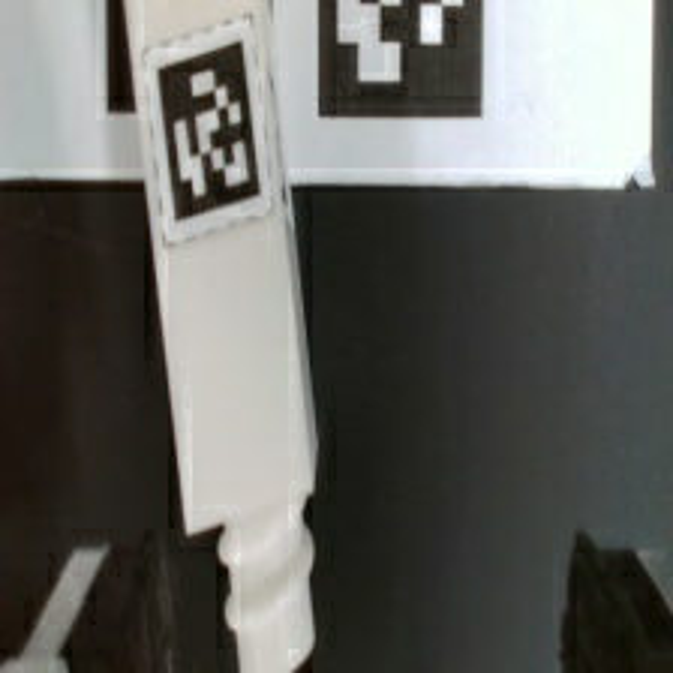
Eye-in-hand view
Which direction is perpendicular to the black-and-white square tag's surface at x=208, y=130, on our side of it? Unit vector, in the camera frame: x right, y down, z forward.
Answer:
(0.03, 0.06, -1.00)
